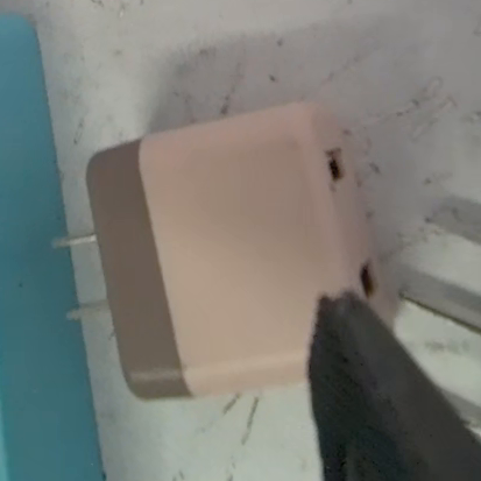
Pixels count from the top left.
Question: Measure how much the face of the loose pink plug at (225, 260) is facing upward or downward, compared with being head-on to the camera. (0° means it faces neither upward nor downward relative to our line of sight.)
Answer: 11 degrees down

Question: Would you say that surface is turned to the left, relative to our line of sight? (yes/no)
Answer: Yes

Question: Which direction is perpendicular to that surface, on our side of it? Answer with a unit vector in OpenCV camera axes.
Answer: x=-0.30, y=0.16, z=-0.94

